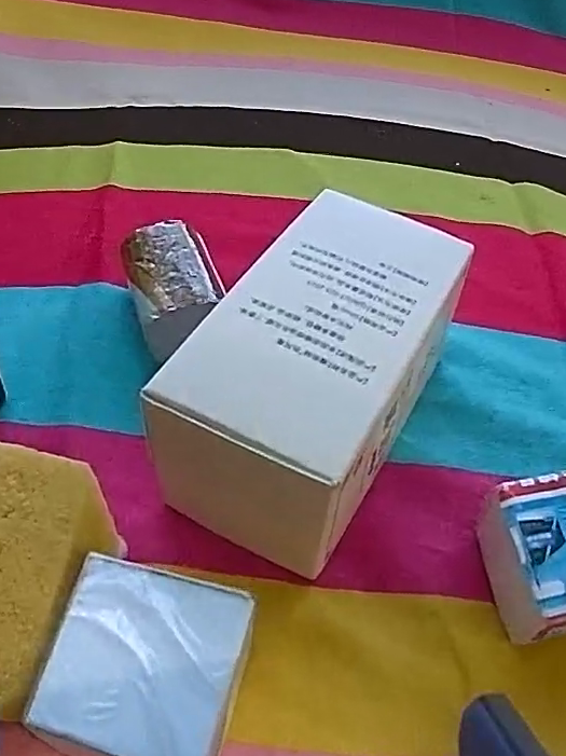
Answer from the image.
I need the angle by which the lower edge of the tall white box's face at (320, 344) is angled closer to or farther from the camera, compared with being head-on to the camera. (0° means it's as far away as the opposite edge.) Closer to the camera by 42 deg
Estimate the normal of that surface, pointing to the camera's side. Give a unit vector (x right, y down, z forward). (0.04, -0.63, -0.78)
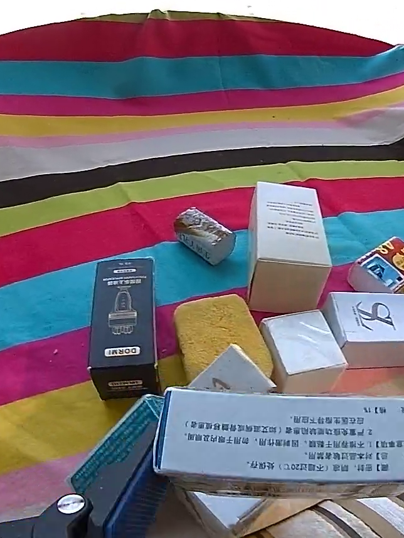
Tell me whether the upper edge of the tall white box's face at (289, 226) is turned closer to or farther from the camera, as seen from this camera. Farther from the camera
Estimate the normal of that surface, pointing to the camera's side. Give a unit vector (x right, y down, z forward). (0.03, -0.71, -0.71)
